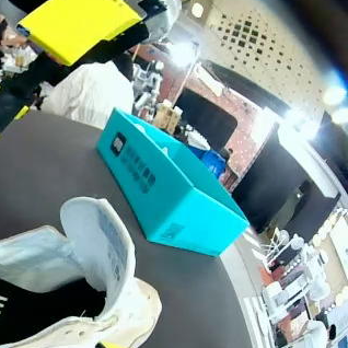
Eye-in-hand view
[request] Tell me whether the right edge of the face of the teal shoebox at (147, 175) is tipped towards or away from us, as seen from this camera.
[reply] towards
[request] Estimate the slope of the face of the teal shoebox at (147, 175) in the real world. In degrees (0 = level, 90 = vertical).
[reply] 89°
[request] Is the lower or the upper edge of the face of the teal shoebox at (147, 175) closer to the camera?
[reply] lower
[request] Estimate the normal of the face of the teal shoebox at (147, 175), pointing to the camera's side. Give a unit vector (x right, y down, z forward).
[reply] (-0.62, -0.29, -0.72)
